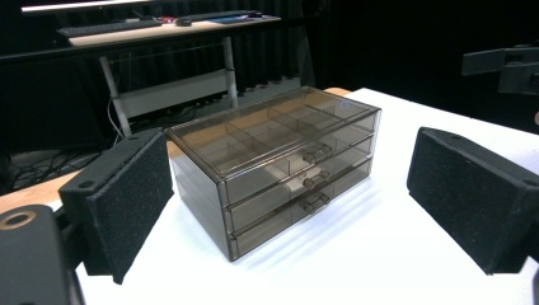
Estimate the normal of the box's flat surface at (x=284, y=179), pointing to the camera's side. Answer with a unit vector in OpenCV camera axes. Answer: x=0.60, y=0.34, z=-0.72
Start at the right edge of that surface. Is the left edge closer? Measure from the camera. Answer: Yes.
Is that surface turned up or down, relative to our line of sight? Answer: Down.
